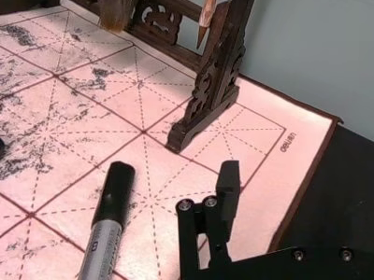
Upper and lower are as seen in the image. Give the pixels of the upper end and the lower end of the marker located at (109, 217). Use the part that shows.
(122, 162) and (94, 279)
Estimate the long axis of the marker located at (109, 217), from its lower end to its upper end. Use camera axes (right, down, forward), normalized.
x=0.03, y=-0.76, z=0.65
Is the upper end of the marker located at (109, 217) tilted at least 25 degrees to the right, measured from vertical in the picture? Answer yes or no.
no
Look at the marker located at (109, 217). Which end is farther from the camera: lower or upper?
upper
